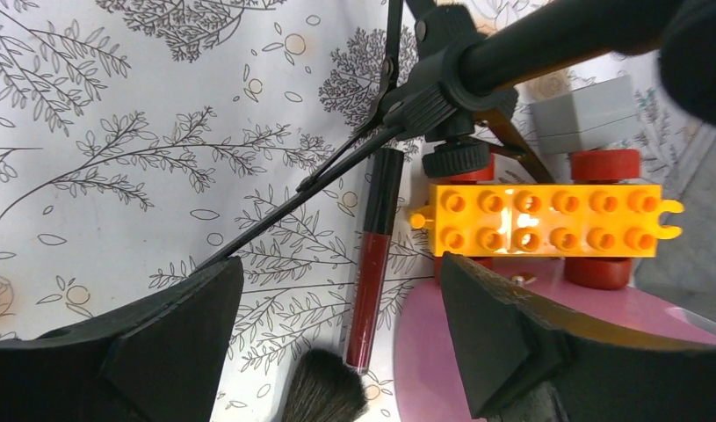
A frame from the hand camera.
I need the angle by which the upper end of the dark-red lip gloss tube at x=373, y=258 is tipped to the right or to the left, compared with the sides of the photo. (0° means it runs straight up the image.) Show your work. Ends: upper x=390, y=148; lower x=355, y=373
Result: right by 9°
